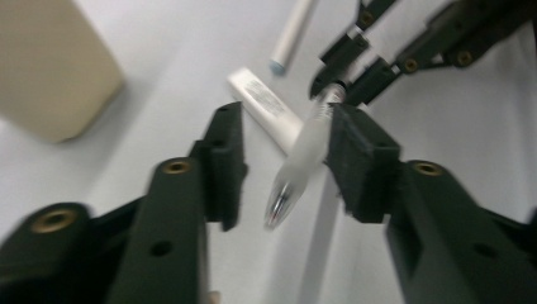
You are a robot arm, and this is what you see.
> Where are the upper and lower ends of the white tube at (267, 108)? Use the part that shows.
(234, 71) and (298, 145)
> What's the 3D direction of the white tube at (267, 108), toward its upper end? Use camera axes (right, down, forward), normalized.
x=-0.59, y=-0.72, z=0.37
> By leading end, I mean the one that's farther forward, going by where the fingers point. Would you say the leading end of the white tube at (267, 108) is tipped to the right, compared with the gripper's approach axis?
No.
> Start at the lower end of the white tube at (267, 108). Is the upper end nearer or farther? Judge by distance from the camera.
Farther.
